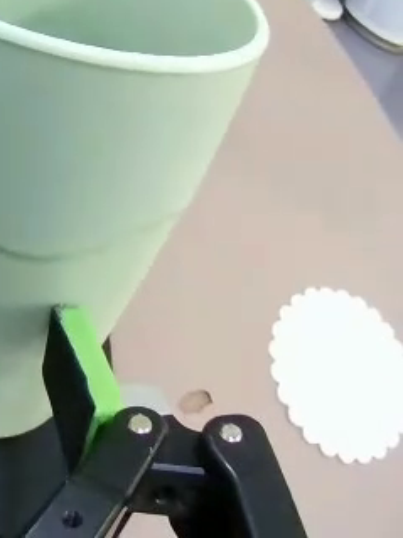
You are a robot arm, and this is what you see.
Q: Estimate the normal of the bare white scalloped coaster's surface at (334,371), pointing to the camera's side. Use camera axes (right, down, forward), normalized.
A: x=0.41, y=-0.57, z=-0.71
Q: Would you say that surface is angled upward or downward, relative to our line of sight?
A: Upward
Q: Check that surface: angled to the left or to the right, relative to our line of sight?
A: To the right
